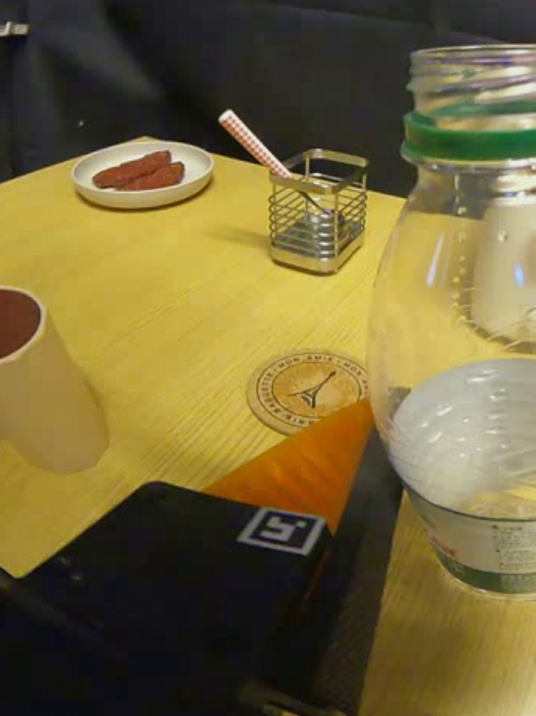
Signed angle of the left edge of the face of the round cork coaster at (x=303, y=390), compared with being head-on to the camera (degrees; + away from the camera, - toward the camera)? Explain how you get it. Normal (right, down, forward): [-0.11, -0.73, -0.67]
Result: 7
